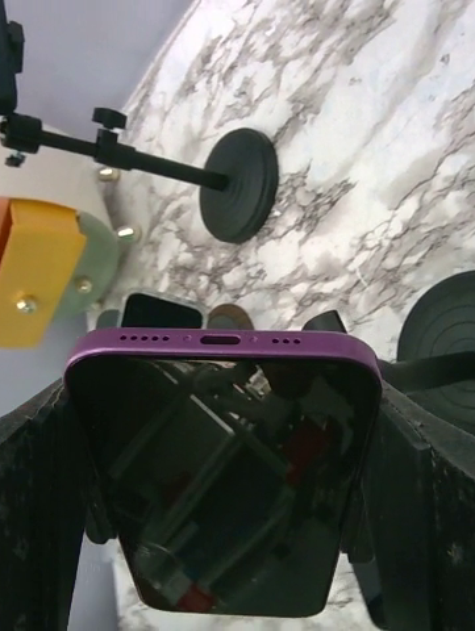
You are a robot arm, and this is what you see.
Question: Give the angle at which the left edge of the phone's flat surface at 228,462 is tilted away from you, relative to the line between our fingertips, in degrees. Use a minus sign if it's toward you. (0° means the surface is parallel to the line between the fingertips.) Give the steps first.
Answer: Normal (right, down, forward): x=-0.06, y=0.50, z=-0.87
Line between the fingertips: x=1.00, y=-0.02, z=-0.03
Result: 2

